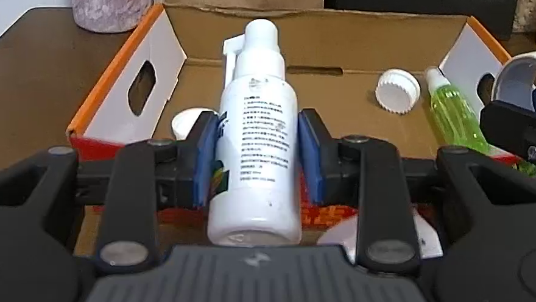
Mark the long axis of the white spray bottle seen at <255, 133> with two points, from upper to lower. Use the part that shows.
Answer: <257, 19> and <254, 246>
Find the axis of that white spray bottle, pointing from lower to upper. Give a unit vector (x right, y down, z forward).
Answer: (-0.01, -0.76, 0.65)
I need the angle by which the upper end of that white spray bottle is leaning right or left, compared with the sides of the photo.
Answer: Right by 1 deg
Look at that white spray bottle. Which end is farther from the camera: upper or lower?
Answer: The upper end
